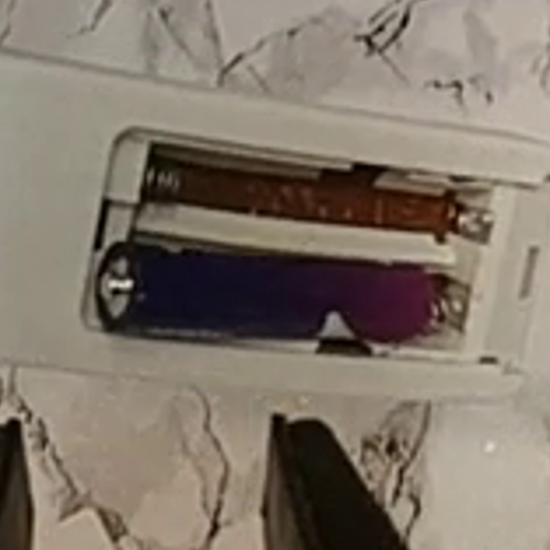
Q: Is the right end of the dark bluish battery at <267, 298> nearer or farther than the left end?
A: Farther
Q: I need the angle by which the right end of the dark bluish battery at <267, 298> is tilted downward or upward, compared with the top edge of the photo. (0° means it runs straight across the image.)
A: 4° down
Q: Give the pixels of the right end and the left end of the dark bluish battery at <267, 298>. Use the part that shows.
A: <440, 306> and <95, 284>
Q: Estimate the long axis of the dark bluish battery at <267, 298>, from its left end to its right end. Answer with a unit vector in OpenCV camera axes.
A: [0.90, 0.07, 0.44]
